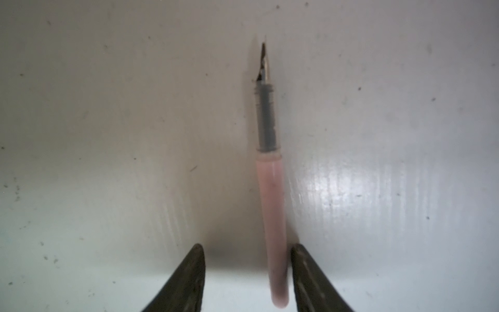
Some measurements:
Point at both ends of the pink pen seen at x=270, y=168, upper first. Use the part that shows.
x=261, y=43 and x=279, y=307
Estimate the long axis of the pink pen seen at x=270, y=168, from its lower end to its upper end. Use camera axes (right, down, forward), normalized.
[-0.10, -0.97, -0.22]
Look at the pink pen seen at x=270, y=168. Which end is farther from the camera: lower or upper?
the lower end
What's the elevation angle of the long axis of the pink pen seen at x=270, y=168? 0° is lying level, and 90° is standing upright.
2°
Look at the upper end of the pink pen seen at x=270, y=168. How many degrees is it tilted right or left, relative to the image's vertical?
left by 4°
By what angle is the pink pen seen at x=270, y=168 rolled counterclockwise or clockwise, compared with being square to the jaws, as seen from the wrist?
counterclockwise by 6°
